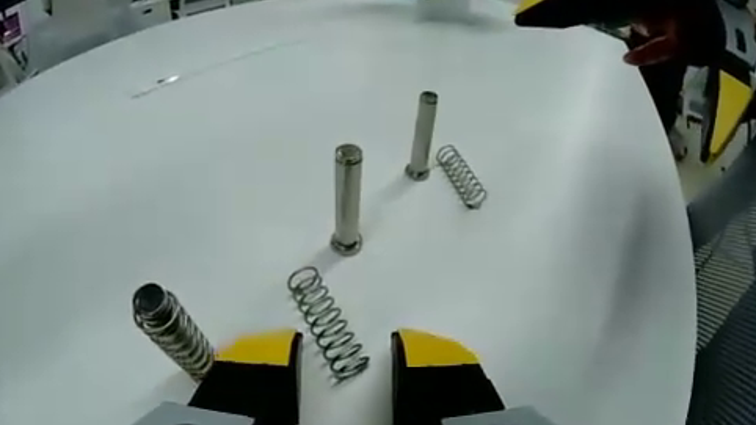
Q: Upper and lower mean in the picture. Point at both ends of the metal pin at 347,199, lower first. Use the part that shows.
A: 346,254 and 349,144
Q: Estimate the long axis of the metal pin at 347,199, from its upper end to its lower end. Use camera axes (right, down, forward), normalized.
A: x=-0.08, y=0.72, z=0.69
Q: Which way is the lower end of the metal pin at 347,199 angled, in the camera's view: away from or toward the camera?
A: away from the camera
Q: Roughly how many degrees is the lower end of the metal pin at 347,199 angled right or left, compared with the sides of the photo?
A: left by 2°
